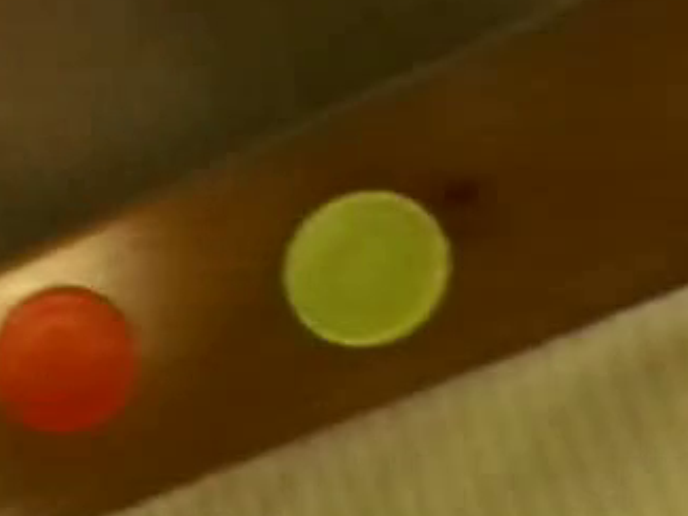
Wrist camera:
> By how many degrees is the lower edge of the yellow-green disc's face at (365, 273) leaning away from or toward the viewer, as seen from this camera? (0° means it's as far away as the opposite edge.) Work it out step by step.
Normal (right, down, forward): x=0.09, y=0.04, z=-1.00
Result: 3° away
